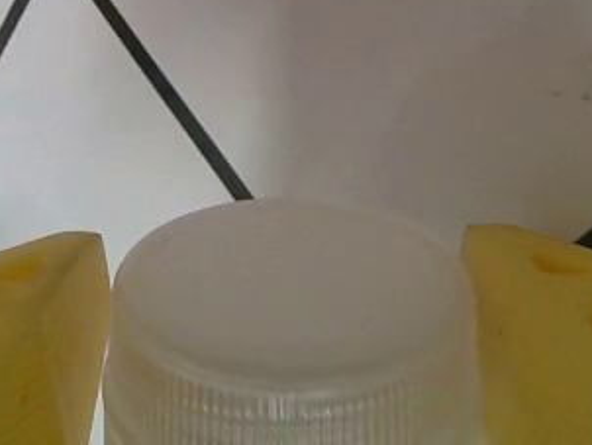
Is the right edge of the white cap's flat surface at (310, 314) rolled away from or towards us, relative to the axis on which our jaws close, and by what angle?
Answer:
0°
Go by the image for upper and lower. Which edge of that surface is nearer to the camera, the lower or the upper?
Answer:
The lower edge
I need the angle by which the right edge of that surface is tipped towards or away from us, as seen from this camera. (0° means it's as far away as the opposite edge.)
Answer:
0°
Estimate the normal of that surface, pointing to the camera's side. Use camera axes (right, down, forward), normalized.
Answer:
(-0.01, -0.85, -0.53)
